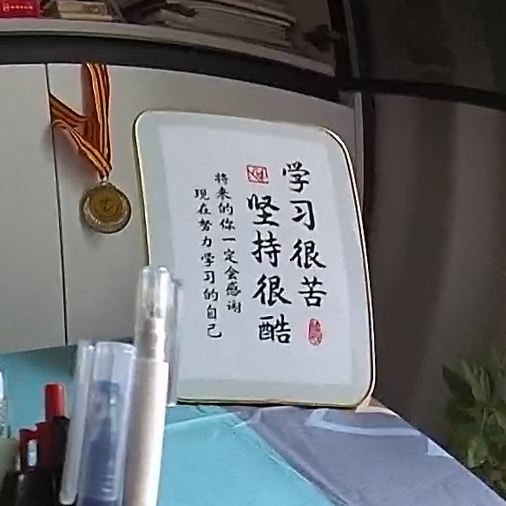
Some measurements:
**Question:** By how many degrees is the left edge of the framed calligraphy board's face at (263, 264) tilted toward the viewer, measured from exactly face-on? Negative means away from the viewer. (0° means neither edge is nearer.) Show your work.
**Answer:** Normal (right, down, forward): (0.32, -0.26, -0.91)
Result: 21

